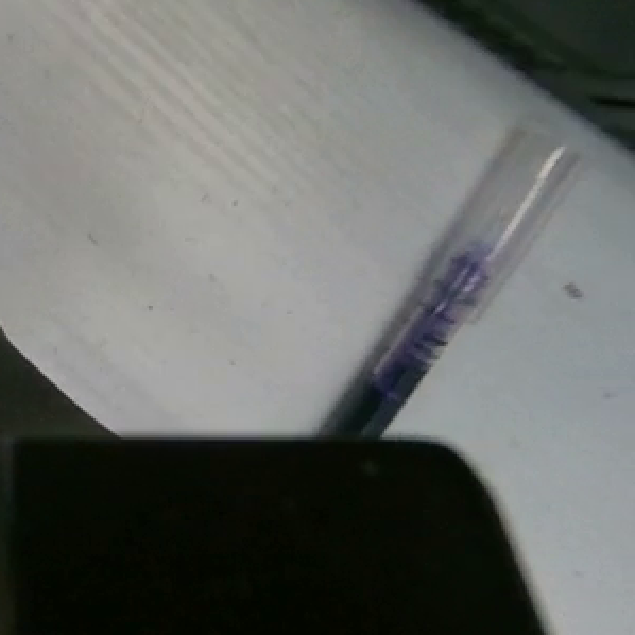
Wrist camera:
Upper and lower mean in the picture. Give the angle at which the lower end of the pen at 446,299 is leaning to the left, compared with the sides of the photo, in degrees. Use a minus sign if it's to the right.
35
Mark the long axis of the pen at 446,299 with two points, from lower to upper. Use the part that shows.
343,446 and 556,140
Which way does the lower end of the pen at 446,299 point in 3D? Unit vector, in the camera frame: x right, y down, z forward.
[-0.55, 0.84, 0.01]
